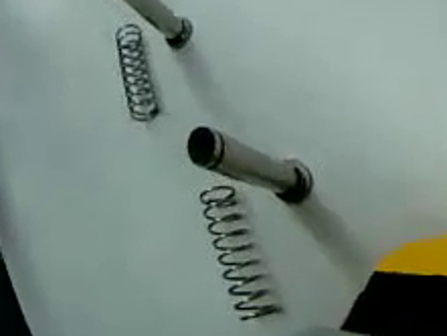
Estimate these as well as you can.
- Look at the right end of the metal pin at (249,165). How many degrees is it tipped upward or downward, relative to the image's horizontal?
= 21 deg down
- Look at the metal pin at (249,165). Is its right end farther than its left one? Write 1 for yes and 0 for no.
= 1
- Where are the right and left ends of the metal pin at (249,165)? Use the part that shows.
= (312,187) and (188,139)
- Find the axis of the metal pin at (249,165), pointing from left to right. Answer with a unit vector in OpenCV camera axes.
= [0.57, 0.17, 0.80]
